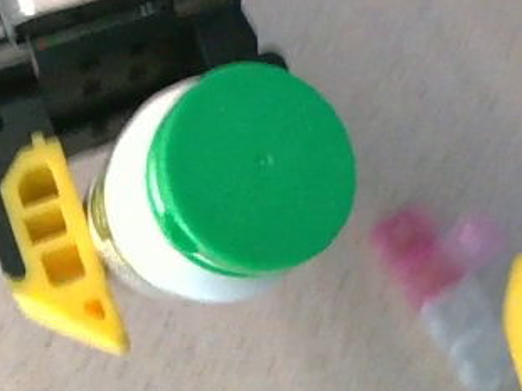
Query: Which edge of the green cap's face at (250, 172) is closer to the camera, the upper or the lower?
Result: the lower edge
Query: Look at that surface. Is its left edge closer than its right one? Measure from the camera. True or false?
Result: true
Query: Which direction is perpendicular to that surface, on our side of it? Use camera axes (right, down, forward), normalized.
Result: (0.28, -0.11, -0.95)
